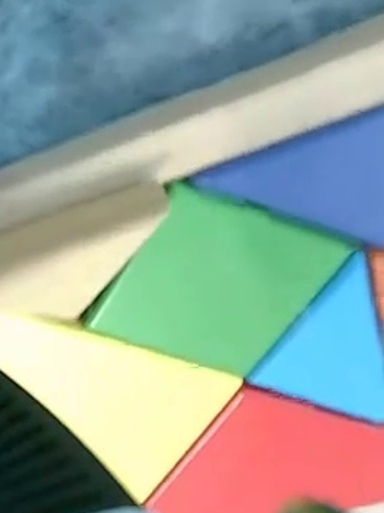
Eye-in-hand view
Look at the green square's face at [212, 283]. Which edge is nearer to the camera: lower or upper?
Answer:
Upper
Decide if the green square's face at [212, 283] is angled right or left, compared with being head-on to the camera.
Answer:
Right
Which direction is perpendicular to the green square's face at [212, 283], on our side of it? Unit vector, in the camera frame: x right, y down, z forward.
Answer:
x=0.20, y=0.60, z=-0.77
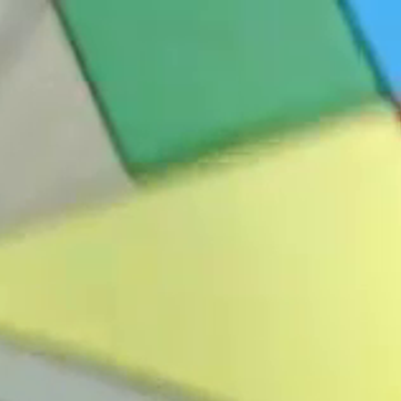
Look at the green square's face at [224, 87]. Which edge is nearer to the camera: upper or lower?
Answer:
Lower
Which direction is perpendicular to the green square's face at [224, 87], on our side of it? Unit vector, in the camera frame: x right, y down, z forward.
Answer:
x=-0.29, y=-0.50, z=-0.82
